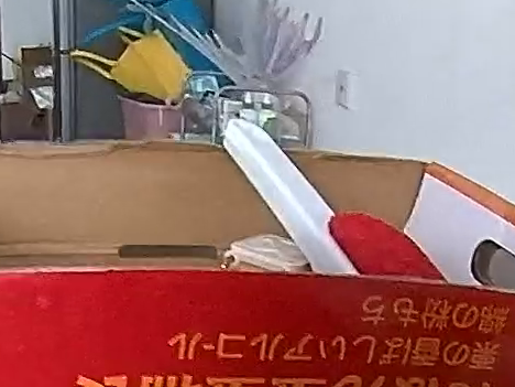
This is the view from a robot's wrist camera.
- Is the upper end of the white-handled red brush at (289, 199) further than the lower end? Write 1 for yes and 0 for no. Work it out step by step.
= Ends: upper (232, 117); lower (343, 284)
Axis, lower to upper (right, down, forward): [-0.30, -0.51, 0.81]
Result: 1
